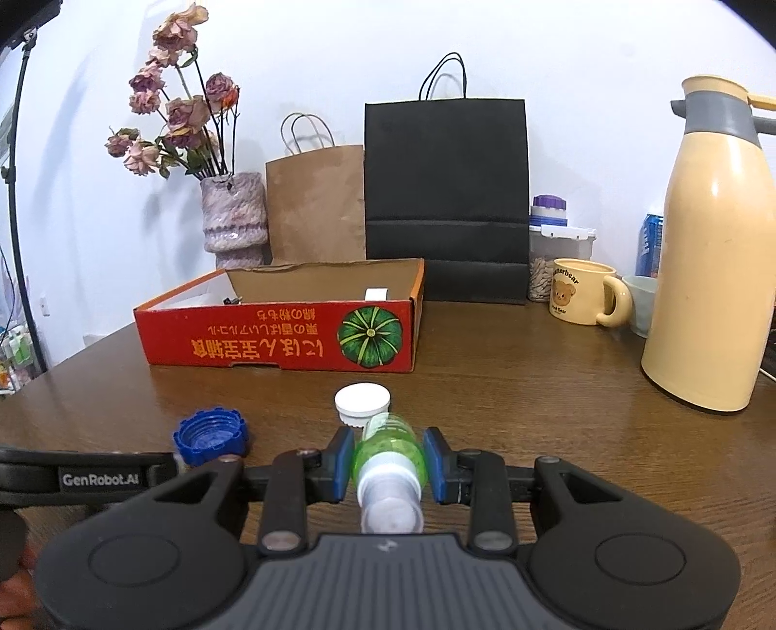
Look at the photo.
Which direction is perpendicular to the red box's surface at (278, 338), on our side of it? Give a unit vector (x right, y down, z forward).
(-0.12, 0.36, -0.92)
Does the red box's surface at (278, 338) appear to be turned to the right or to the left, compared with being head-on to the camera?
Left
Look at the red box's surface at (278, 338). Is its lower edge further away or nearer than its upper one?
Further away
